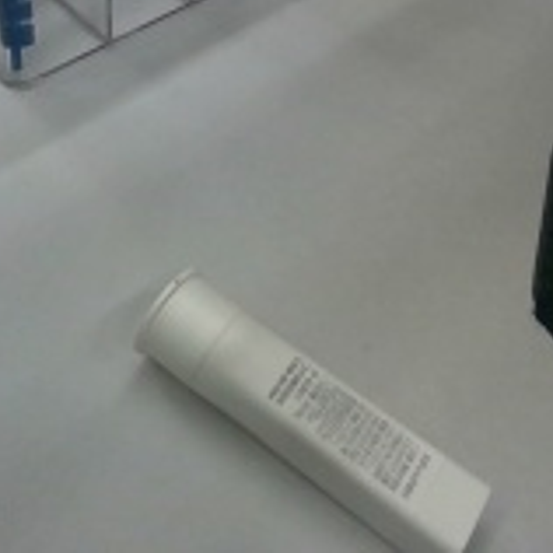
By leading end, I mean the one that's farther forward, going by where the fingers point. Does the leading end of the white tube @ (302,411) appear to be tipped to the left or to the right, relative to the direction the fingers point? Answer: Left
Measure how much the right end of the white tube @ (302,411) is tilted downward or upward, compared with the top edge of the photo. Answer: 35° down
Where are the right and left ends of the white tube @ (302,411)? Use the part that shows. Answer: (473,532) and (153,304)
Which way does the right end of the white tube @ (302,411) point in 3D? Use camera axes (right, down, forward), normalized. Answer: [0.83, 0.53, -0.16]
